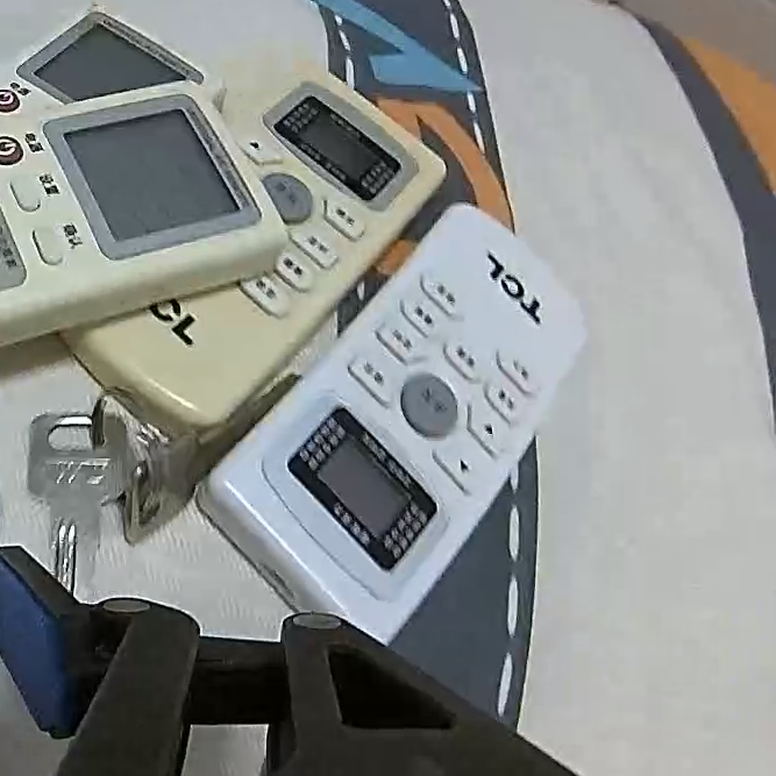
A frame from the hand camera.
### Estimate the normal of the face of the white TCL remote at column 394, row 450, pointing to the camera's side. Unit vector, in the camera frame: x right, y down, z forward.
[0.41, -0.43, -0.80]

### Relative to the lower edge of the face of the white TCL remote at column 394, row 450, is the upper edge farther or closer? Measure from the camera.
Farther.

